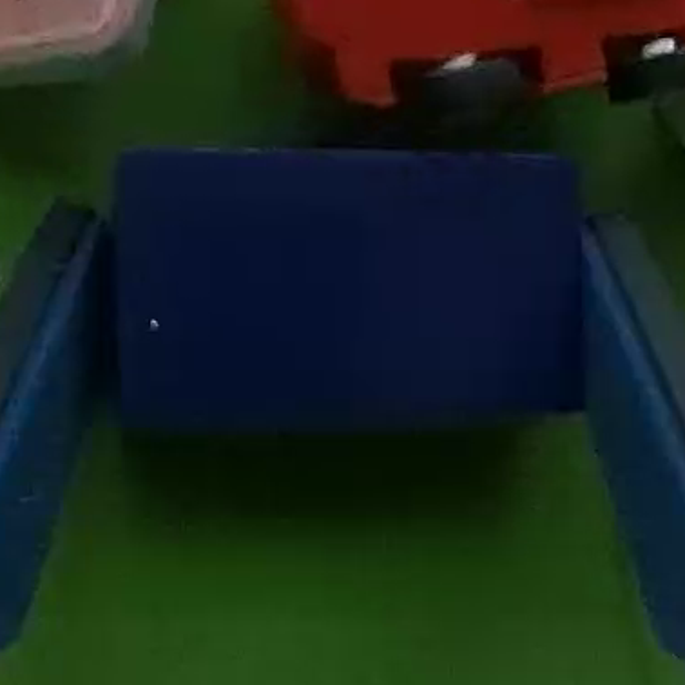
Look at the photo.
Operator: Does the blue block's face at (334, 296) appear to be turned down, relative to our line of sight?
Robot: yes
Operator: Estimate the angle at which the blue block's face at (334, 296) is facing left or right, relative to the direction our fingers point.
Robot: right by 5°
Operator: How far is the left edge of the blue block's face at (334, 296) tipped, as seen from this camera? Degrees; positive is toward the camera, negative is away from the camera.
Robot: 6
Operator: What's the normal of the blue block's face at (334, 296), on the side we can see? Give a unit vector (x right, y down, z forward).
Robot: [0.11, 0.18, -0.98]
